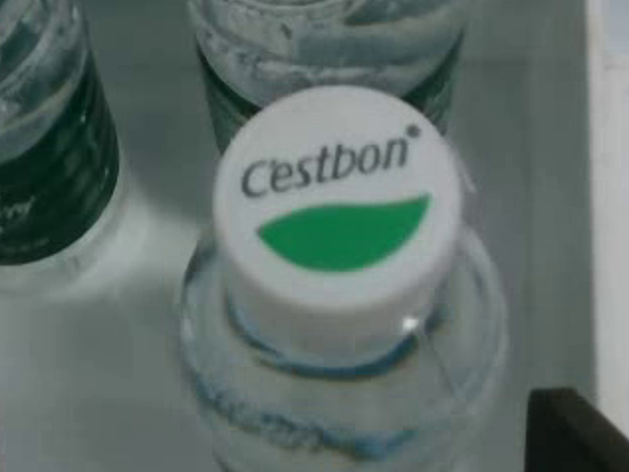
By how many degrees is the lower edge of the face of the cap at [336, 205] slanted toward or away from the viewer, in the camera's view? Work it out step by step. Normal (right, down, forward): [-0.01, -0.34, -0.94]
Result: 21° toward
